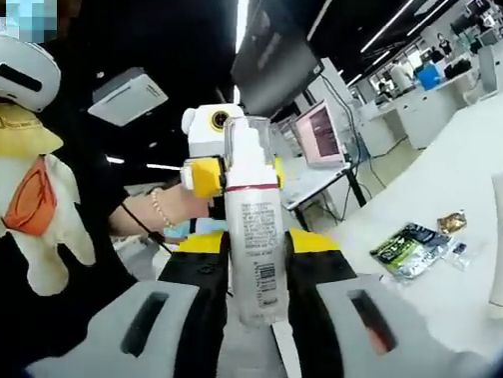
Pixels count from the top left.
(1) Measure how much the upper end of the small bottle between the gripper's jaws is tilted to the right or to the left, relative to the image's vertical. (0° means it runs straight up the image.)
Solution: To the left by 5 degrees
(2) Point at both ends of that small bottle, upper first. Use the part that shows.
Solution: [246, 117] and [265, 325]
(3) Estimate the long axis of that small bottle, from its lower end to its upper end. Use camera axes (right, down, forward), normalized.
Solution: x=-0.08, y=-0.98, z=0.16
